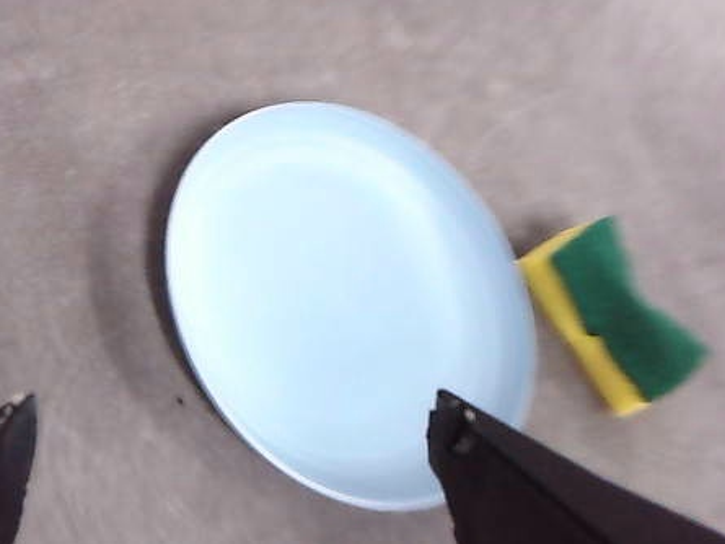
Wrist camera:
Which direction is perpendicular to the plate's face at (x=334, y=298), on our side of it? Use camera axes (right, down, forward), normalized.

x=0.55, y=-0.37, z=-0.75

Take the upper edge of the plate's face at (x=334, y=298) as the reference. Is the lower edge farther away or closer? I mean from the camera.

closer

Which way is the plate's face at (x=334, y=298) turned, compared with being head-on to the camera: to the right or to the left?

right

